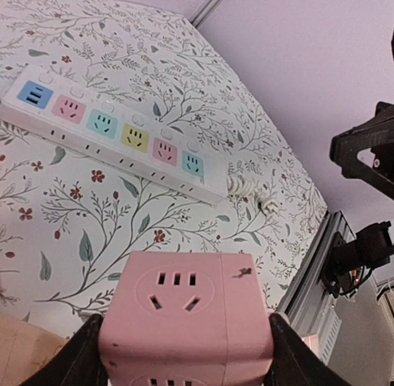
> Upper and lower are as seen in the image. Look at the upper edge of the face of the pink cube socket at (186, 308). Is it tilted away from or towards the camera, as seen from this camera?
Away.
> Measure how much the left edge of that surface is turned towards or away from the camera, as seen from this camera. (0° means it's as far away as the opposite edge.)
2 deg towards.
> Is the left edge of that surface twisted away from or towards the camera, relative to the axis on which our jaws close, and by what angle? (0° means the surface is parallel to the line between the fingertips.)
1 deg towards.
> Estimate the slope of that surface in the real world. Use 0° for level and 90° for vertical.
45 deg.
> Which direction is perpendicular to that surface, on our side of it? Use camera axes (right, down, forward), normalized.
(0.04, -0.91, -0.41)
